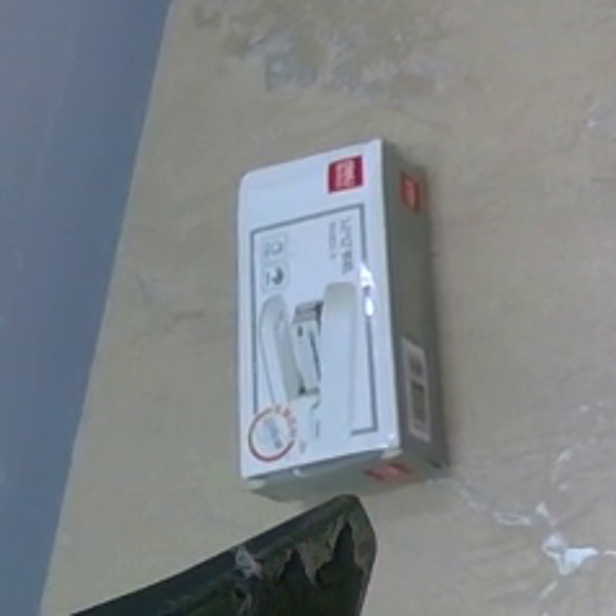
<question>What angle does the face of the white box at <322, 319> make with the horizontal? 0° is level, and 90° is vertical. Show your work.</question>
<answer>Normal (right, down, forward): (-0.51, -0.32, -0.80)
Up: (-0.52, -0.32, -0.79)
Result: 1°.</answer>
